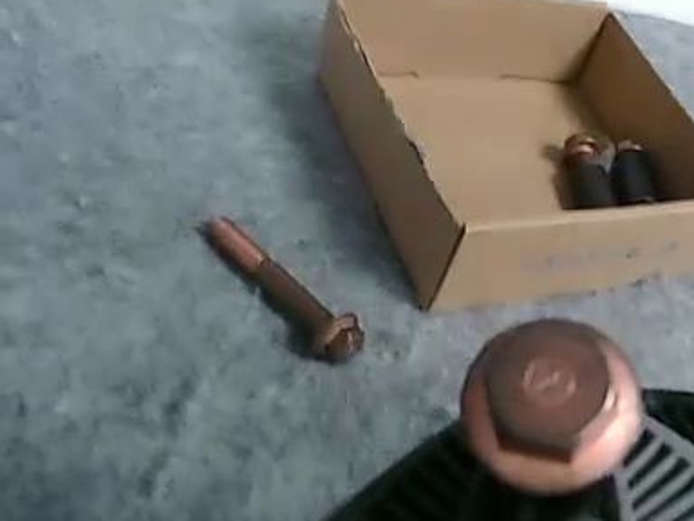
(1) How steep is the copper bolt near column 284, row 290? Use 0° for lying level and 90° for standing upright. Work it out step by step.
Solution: Ends: right column 354, row 355; left column 209, row 220
Axis, left to right (right, down, forward): x=0.65, y=0.60, z=-0.46
Up: x=0.16, y=-0.64, z=-0.75
Result: 4°
